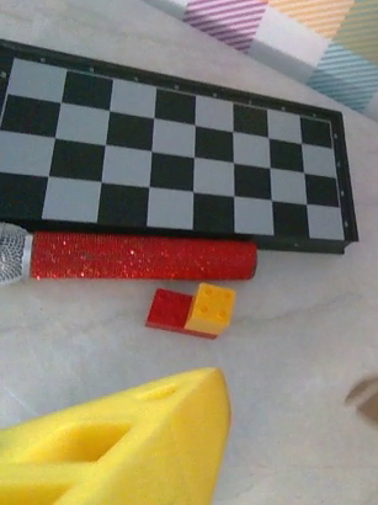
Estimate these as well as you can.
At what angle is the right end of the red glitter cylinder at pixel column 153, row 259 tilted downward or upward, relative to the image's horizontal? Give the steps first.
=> Ends: right column 256, row 262; left column 31, row 255
Result: 2° down.
